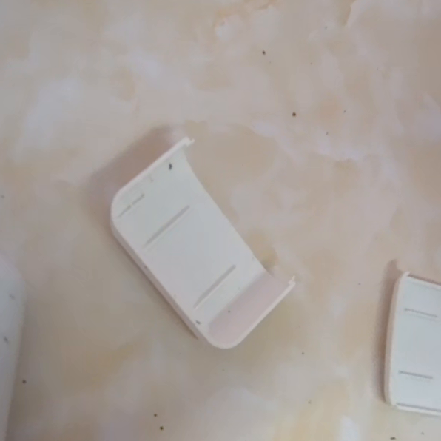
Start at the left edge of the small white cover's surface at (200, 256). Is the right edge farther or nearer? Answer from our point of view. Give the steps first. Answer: Normal (right, down, forward): x=0.34, y=-0.28, z=-0.90
Result: Farther
